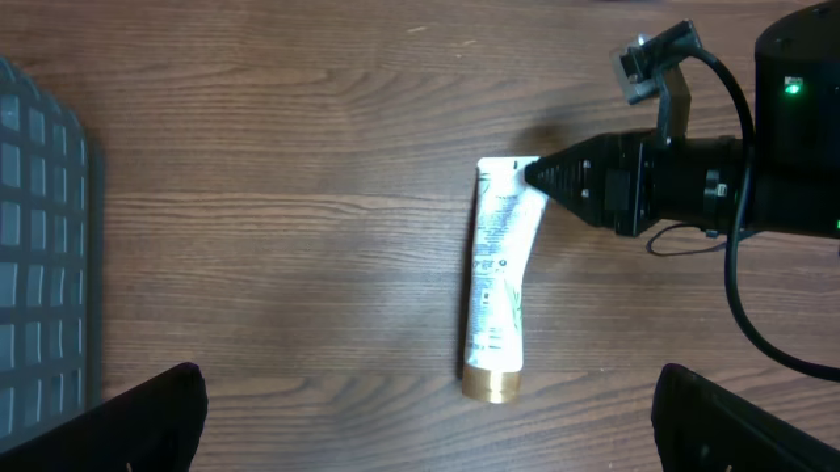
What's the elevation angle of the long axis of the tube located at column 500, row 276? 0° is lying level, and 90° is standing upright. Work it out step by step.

Ends: upper column 512, row 155; lower column 487, row 401
Axis, lower to upper (right, down, forward): (0.13, -0.98, 0.18)
Up: (0.07, -0.13, -0.99)
Result: 2 deg

